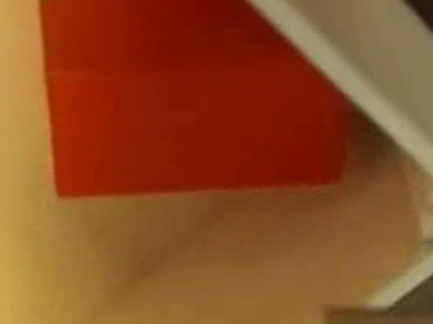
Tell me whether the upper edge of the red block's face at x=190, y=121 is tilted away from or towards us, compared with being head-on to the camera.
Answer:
towards
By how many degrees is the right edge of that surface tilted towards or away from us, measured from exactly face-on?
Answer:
away by 7 degrees
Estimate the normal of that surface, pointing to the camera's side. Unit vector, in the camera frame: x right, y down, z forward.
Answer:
(0.11, 0.55, -0.83)
